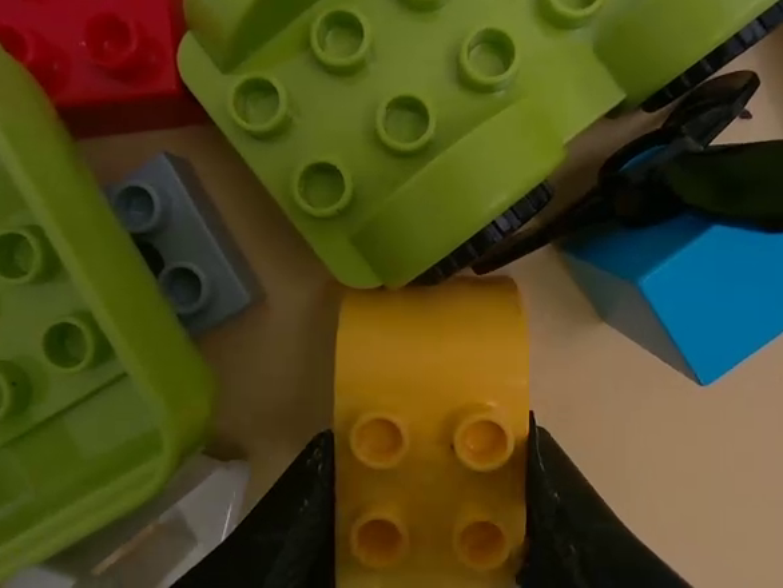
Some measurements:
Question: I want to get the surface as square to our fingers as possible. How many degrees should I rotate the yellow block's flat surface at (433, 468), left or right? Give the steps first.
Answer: Normal (right, down, forward): x=-0.07, y=0.04, z=-1.00
Fingers: x=0.04, y=-0.48, z=0.88
Result: turn it 2° right

